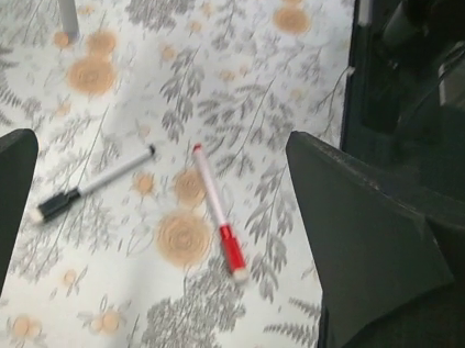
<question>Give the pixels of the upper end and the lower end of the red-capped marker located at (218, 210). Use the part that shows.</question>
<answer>(196, 144) and (242, 281)</answer>
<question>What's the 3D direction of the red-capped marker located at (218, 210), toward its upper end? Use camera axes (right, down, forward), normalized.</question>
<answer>x=-0.31, y=-0.86, z=0.40</answer>
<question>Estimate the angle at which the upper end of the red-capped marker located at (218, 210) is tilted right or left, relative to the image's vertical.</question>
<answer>left by 18 degrees</answer>
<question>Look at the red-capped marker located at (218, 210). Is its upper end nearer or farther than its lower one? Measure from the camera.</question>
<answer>farther</answer>
